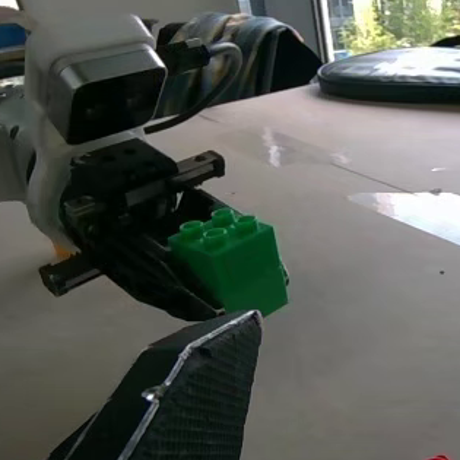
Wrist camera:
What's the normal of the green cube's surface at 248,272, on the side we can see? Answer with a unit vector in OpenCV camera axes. [0.51, 0.27, -0.81]
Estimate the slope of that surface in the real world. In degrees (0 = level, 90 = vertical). 87 deg
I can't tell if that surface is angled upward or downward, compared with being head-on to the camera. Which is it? downward
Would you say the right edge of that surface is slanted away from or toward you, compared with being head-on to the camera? away from me
